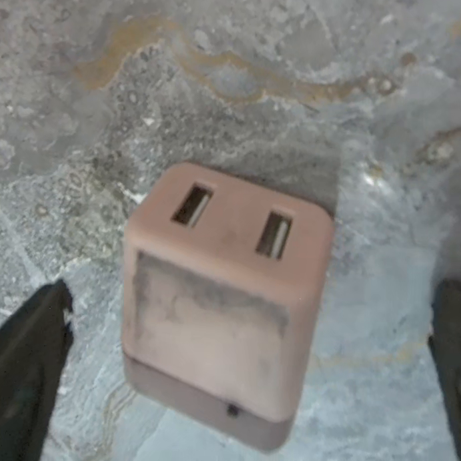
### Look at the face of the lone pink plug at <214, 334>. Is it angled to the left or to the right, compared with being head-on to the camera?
Left

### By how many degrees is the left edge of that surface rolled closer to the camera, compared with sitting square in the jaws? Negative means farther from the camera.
-18

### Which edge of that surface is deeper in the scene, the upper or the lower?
Lower

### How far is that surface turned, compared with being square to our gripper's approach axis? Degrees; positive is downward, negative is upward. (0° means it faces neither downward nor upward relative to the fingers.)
-11

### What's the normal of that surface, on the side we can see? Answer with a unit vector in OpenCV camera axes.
[-0.36, 0.54, -0.76]

